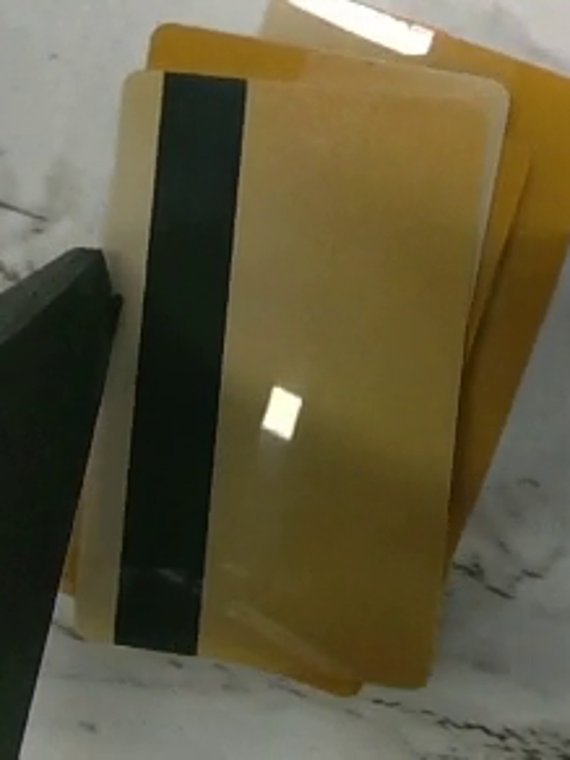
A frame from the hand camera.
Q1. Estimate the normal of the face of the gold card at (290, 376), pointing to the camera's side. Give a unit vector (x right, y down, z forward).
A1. x=-0.11, y=0.25, z=-0.96

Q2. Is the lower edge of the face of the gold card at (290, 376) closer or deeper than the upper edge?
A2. deeper

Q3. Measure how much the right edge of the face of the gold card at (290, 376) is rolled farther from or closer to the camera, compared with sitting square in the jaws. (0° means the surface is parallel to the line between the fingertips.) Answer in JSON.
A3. {"direction": "none", "degrees": 0}

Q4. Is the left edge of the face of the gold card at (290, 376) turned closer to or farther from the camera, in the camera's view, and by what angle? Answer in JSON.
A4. {"direction": "farther", "degrees": 6}

